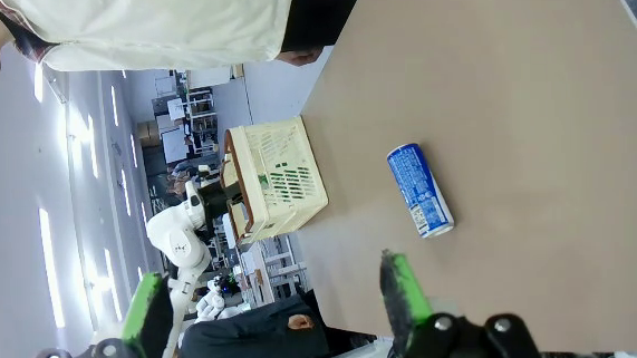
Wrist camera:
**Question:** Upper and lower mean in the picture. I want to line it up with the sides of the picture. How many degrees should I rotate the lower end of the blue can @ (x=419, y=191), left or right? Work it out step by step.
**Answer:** Ends: lower (x=437, y=235); upper (x=399, y=147)
Result: turn it 23 deg left

